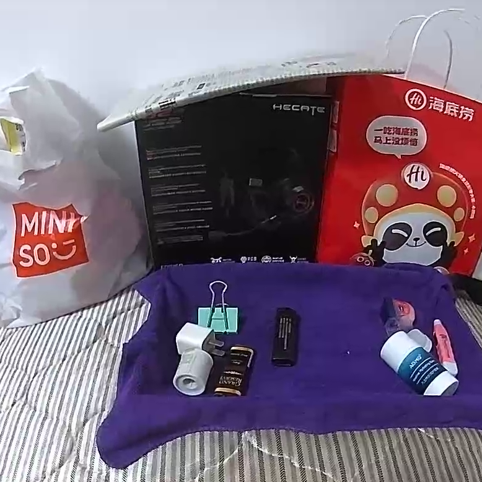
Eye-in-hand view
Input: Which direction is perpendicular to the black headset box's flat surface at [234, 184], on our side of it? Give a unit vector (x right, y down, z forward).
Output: [0.06, 0.42, -0.91]
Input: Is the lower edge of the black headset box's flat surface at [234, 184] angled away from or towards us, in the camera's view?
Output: Away
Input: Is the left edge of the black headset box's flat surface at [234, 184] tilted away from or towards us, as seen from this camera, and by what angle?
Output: 3 deg towards
